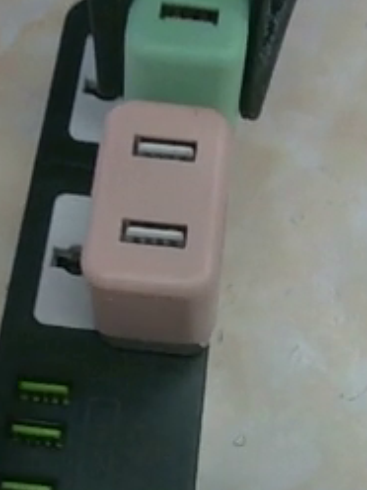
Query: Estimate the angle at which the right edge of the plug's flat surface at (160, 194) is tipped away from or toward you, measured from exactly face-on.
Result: 1° toward
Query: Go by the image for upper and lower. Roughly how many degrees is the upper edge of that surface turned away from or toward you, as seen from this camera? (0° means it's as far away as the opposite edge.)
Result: 26° away
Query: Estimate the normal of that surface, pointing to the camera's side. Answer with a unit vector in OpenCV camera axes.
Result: (0.00, -0.38, -0.92)
